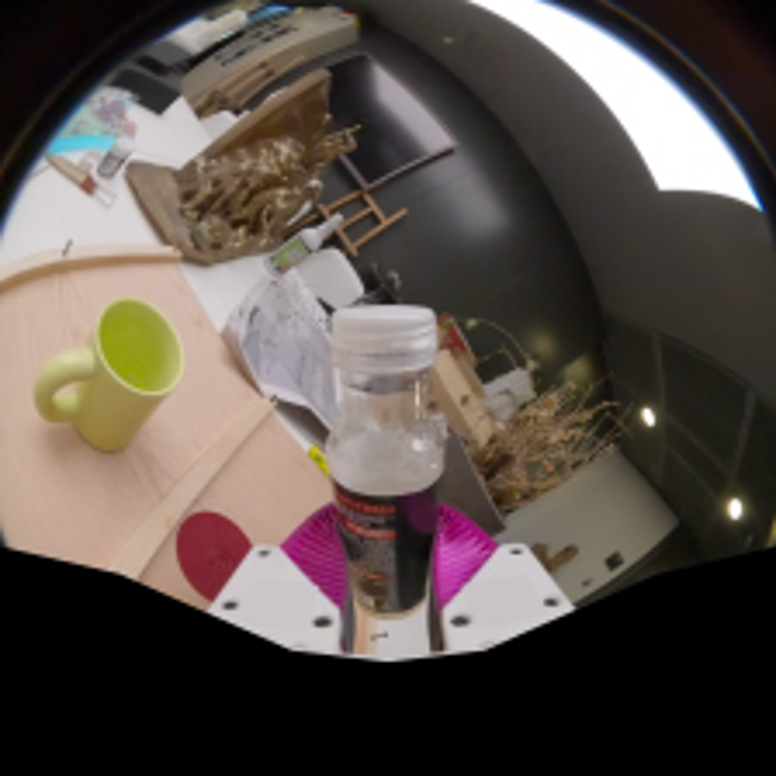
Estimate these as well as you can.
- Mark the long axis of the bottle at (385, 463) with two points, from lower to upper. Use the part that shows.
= (390, 615) and (381, 307)
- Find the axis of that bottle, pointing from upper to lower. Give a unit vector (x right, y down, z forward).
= [0.02, 0.97, 0.22]
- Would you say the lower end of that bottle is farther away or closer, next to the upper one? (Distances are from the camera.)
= farther away
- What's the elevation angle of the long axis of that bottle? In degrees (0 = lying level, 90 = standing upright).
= 32°
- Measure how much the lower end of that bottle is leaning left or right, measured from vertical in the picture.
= right by 2°
